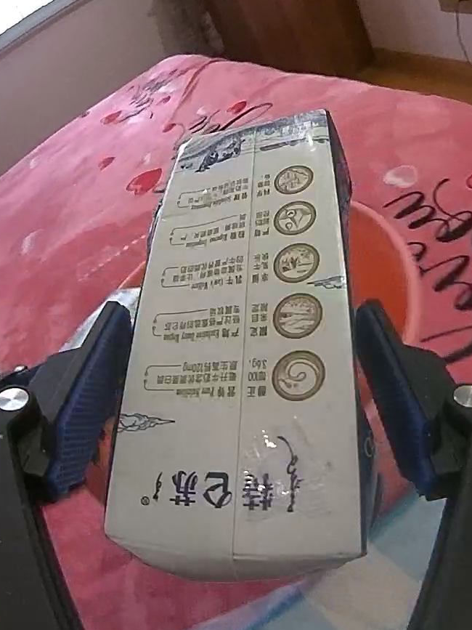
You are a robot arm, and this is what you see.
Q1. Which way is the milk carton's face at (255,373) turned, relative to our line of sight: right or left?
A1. left

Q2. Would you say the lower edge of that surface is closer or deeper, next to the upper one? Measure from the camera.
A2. closer

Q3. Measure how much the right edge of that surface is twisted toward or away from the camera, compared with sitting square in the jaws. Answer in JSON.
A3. {"direction": "toward", "degrees": 17}

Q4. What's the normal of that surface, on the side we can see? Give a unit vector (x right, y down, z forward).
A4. (-0.32, -0.45, -0.83)

